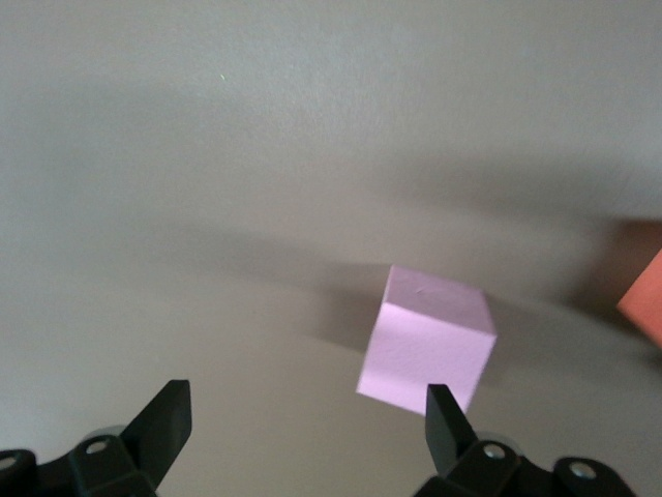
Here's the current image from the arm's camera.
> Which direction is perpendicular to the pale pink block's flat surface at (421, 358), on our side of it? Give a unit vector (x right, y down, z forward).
x=-0.24, y=0.26, z=-0.94
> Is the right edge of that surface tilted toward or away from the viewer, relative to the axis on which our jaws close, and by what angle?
13 degrees toward.
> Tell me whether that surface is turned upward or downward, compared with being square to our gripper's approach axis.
Down.
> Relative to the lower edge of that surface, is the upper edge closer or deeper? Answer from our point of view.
Closer.
